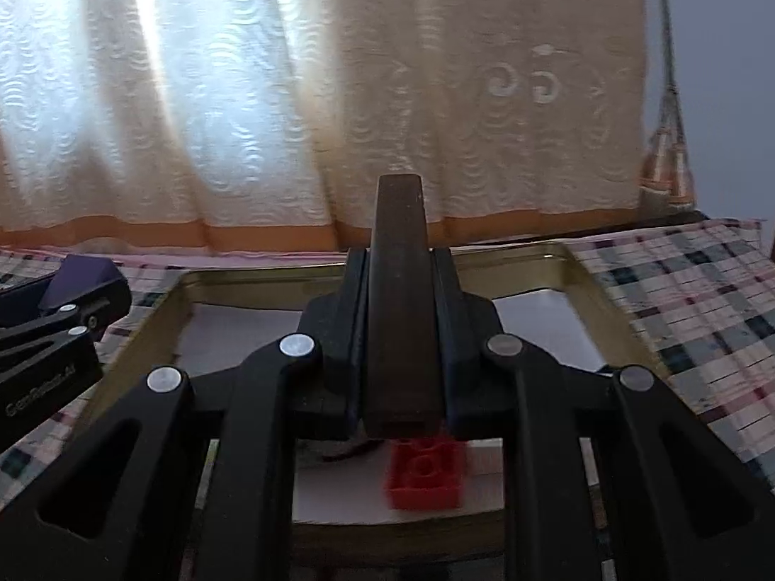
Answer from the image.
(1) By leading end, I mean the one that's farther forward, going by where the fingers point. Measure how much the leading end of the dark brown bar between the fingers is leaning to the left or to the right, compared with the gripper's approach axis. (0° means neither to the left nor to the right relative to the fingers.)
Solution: 0 degrees
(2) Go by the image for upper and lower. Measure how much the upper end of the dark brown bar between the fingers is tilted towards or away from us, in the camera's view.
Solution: 48 degrees away from us
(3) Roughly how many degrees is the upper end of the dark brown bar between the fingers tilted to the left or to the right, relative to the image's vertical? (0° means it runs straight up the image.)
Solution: 1 degree to the left
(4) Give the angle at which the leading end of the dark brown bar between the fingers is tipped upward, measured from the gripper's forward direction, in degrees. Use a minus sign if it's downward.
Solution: 11
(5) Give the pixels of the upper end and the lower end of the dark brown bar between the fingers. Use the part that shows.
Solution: (399, 174) and (403, 439)
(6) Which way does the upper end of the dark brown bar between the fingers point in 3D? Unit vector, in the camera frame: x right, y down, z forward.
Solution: x=0.01, y=-0.70, z=0.71
